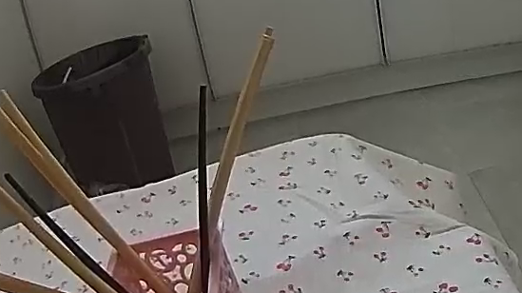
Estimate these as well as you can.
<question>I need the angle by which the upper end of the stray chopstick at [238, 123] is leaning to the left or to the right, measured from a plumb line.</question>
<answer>33° to the right</answer>
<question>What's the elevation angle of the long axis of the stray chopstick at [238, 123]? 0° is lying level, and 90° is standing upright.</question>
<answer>57°</answer>
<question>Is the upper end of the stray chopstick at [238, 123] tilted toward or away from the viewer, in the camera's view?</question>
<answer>toward the viewer</answer>
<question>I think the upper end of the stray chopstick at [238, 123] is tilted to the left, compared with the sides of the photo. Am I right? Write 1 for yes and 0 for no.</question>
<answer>0</answer>
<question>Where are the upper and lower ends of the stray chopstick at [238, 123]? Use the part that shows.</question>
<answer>[271, 27] and [209, 221]</answer>
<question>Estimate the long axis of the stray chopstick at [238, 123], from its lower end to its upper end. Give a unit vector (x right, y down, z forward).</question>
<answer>(0.30, -0.91, -0.29)</answer>
